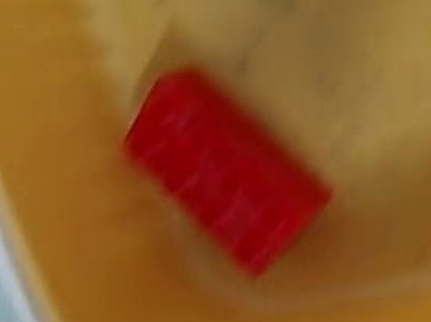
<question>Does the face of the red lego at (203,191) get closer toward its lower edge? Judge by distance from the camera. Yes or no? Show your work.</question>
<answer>Normal (right, down, forward): (-0.40, 0.18, -0.90)
Result: no</answer>
